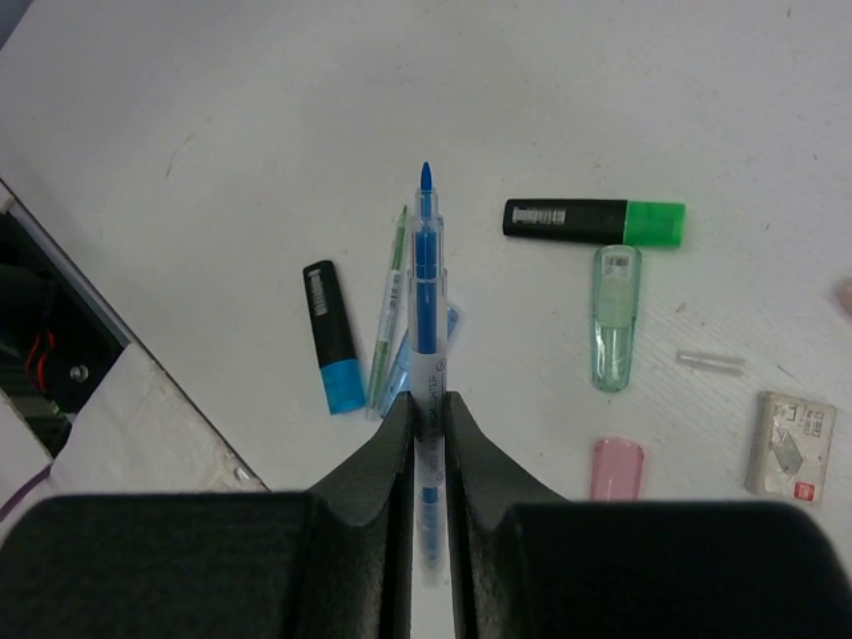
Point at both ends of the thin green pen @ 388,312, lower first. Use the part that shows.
371,417 and 406,206

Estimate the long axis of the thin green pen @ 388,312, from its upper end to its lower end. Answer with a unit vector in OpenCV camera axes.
(-0.16, 0.98, -0.12)

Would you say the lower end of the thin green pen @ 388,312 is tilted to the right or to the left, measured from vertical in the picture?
to the left

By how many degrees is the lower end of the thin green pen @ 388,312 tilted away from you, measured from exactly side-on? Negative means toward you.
-7

